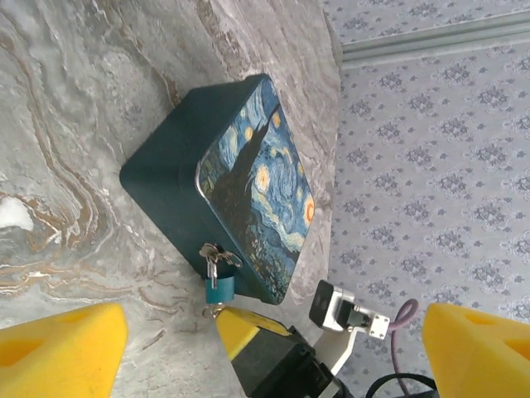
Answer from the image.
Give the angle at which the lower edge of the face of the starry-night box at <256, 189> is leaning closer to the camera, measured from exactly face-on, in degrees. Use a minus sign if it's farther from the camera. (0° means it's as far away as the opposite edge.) -3
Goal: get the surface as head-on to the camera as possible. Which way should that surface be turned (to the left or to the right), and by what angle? turn it 59 degrees left
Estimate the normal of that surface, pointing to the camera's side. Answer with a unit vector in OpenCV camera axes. x=0.87, y=0.04, z=-0.49
